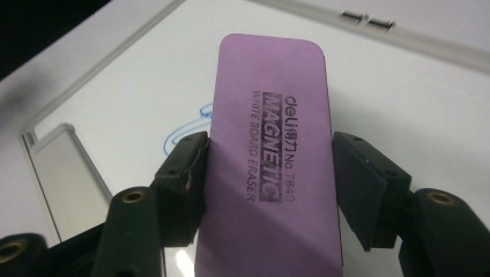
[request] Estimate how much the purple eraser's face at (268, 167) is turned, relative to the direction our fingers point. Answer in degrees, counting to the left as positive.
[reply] 0
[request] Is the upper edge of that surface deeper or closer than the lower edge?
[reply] Deeper.
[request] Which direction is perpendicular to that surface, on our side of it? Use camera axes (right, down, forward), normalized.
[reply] x=0.01, y=-0.37, z=-0.93
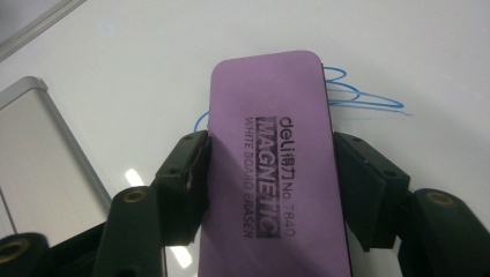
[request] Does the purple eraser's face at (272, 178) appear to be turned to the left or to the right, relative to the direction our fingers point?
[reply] Left.
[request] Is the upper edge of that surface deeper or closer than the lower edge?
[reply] Deeper.
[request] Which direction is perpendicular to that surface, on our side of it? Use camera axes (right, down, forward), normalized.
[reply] x=-0.15, y=-0.33, z=-0.93
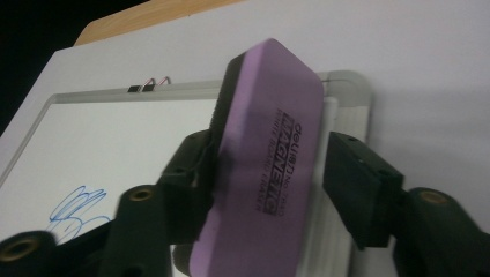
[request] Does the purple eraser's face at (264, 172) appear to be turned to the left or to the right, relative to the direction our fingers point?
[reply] Right.
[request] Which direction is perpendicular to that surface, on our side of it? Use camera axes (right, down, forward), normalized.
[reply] x=0.60, y=-0.09, z=-0.79
